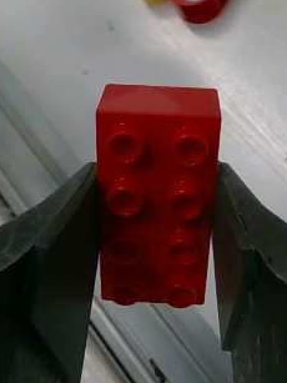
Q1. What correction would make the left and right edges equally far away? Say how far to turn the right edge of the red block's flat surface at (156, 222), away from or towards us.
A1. turn it away from us by 3 degrees

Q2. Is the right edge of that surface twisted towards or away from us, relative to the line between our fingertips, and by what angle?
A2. 0 degrees

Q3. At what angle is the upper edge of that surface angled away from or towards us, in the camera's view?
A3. towards by 32 degrees

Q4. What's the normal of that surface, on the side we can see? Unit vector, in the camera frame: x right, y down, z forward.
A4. x=-0.07, y=0.48, z=-0.87

